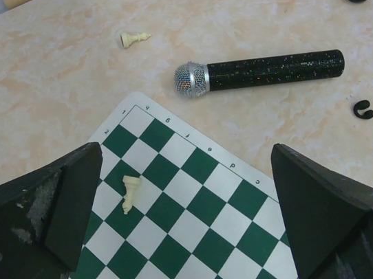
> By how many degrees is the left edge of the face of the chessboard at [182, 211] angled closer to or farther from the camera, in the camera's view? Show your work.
Normal (right, down, forward): (-0.08, -0.32, -0.95)
Result: farther from the camera by 5°
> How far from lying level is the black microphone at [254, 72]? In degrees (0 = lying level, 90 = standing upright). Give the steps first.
Ends: right [344, 62]; left [174, 82]
Axis, left to right (right, down, forward): (0.99, -0.12, 0.02)
Up: (-0.09, -0.32, -0.94)
Result: 4°
